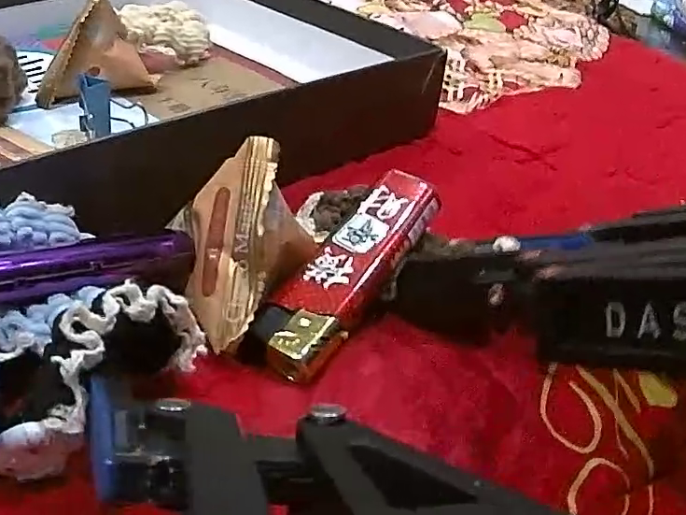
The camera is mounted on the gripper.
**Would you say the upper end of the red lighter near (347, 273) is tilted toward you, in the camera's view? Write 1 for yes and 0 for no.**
0

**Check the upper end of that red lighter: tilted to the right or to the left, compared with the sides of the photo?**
To the right.

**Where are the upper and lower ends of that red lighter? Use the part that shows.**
(420, 176) and (270, 367)

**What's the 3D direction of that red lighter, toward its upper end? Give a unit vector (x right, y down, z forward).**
x=0.52, y=-0.63, z=0.57

